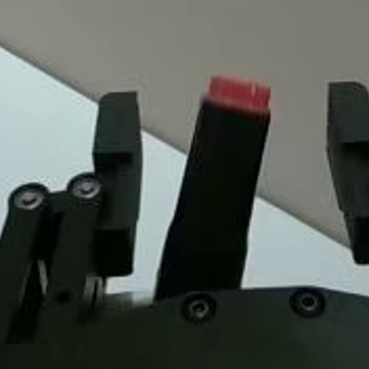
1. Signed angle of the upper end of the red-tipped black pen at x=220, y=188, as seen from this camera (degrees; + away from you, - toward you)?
-7
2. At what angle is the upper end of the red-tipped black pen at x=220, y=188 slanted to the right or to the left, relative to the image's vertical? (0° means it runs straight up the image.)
11° to the right
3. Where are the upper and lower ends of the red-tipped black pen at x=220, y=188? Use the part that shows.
x=241, y=79 and x=197, y=308
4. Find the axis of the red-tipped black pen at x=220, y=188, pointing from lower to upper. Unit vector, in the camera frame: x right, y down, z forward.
(0.20, -0.97, -0.12)
